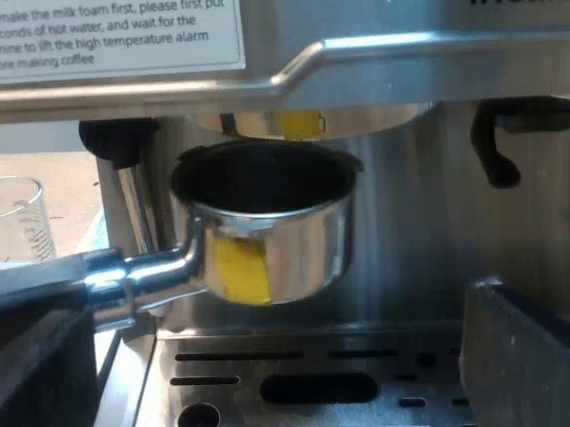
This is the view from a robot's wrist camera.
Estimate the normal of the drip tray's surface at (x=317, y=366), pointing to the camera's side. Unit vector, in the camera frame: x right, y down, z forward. [-0.05, -0.85, -0.52]
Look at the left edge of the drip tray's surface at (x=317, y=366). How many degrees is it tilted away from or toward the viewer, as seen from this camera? Away by 1 degree.
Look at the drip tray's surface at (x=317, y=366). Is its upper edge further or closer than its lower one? Further.
